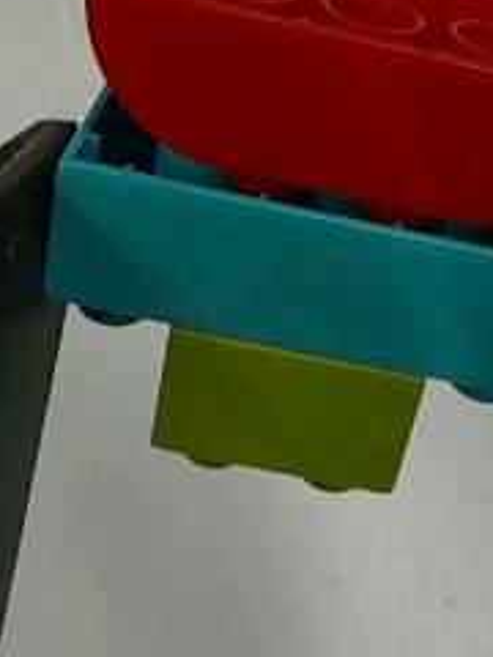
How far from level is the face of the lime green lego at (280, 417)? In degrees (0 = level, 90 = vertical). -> 38 degrees
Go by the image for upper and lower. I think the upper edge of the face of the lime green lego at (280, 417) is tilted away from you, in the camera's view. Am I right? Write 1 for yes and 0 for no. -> 0
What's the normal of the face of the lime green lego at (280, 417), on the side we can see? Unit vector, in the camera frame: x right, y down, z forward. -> [-0.16, 0.64, -0.75]
